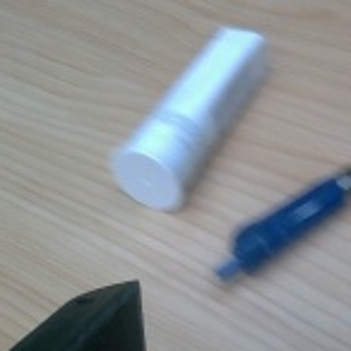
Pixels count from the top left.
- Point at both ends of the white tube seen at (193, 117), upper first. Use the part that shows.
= (254, 28) and (136, 201)
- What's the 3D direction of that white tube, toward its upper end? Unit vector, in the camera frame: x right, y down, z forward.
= (0.43, -0.66, 0.62)
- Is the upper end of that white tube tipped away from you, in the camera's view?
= yes
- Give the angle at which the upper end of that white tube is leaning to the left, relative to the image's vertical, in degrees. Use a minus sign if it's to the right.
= -34
